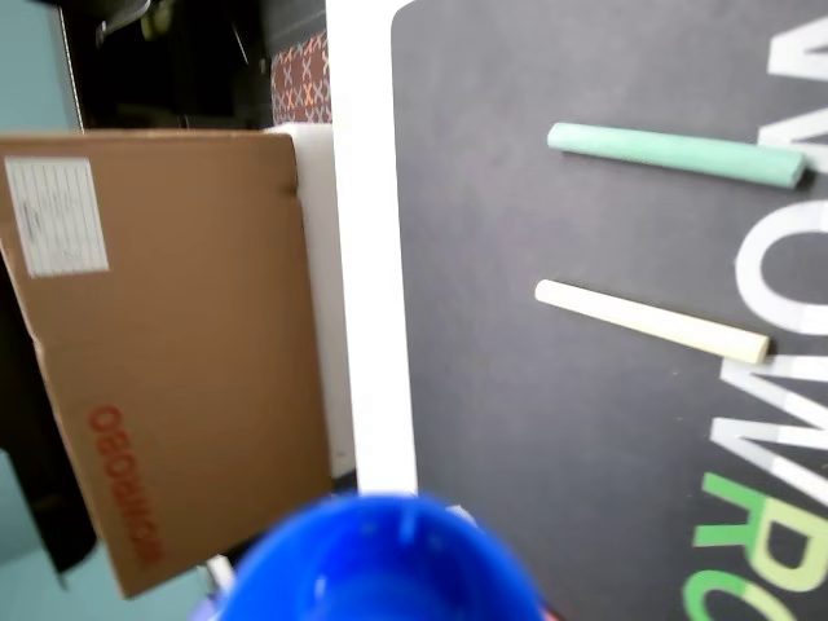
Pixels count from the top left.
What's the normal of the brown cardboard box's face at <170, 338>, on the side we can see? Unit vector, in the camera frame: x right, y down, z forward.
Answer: x=0.63, y=0.26, z=-0.73
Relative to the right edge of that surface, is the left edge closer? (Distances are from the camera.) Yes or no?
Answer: yes
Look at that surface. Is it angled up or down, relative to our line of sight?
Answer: down
